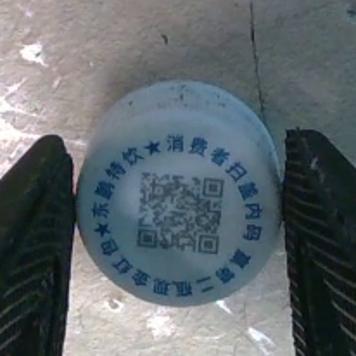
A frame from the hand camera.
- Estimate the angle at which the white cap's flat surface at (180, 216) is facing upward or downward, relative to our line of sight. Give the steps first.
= Normal (right, down, forward): x=-0.03, y=0.33, z=-0.94
Result: down by 22 degrees
